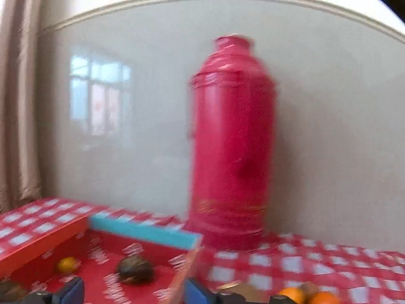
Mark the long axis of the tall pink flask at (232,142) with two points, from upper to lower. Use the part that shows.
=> (226,35) and (224,251)
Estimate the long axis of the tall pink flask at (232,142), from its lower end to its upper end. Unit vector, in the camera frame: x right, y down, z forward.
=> x=0.02, y=-1.00, z=-0.08
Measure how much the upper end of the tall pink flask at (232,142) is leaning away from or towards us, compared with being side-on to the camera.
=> towards us by 2 deg
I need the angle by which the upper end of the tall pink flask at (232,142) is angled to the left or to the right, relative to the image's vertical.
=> to the right by 1 deg
